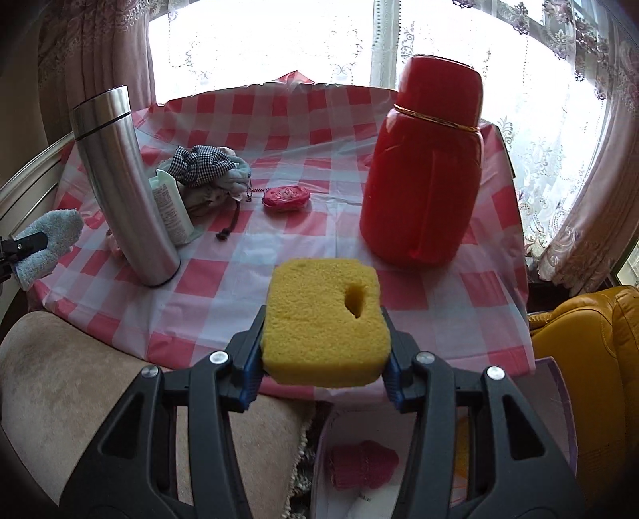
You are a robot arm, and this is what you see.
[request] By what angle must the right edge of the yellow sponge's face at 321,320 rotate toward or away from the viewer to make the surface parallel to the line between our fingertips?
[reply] 0 degrees
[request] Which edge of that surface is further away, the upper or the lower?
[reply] upper
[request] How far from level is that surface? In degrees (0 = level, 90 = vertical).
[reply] 6 degrees
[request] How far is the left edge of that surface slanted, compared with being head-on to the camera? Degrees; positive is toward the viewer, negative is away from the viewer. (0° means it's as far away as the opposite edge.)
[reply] 0
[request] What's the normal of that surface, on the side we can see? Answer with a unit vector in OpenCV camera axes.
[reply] [0.00, -0.78, -0.63]
